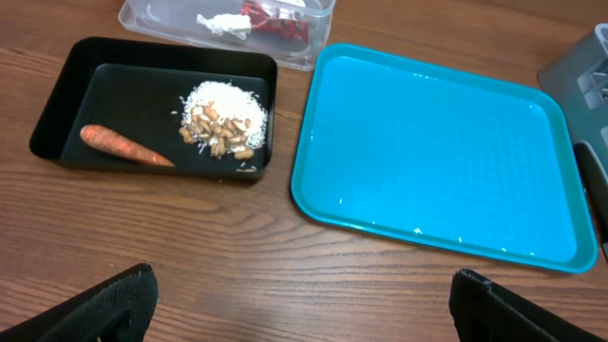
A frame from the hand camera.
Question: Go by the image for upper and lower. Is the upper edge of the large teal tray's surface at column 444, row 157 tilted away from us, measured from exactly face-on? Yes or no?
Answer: Yes.

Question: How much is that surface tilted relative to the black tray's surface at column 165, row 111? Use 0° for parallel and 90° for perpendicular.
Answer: 1°.

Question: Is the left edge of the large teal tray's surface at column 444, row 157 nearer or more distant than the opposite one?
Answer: Nearer.

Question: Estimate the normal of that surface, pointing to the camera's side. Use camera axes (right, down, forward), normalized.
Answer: (0.13, -0.42, -0.90)

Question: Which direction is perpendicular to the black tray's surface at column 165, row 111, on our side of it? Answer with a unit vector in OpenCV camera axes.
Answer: (0.12, -0.43, -0.90)

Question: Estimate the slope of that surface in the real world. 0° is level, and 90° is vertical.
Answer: 1°.

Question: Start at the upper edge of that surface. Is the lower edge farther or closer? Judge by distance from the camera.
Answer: Closer.

